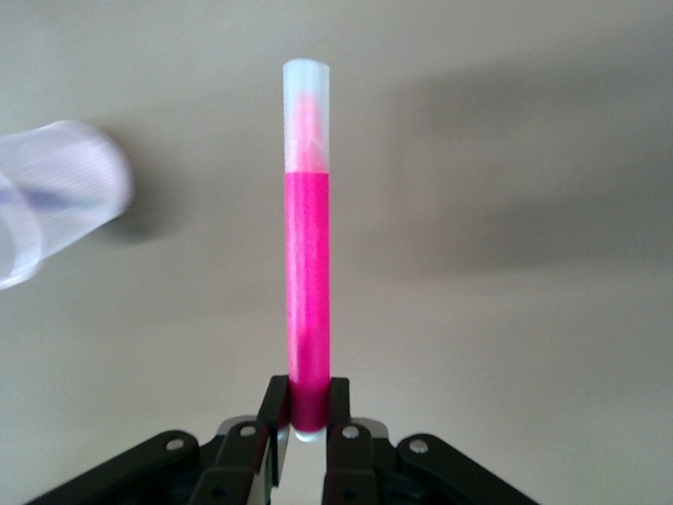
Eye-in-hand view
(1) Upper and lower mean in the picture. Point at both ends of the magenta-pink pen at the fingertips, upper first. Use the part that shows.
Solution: <306, 59> and <310, 440>
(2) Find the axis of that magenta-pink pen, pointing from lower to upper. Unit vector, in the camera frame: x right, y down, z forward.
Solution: x=-0.01, y=-1.00, z=-0.06
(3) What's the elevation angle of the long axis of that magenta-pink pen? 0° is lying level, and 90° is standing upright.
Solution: 24°.
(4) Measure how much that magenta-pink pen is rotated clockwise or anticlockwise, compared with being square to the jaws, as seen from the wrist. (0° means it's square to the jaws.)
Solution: 0°.
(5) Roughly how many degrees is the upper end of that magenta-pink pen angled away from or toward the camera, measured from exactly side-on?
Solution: Toward the camera by 4°.
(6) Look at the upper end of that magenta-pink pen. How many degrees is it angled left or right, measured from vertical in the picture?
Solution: Left by 1°.
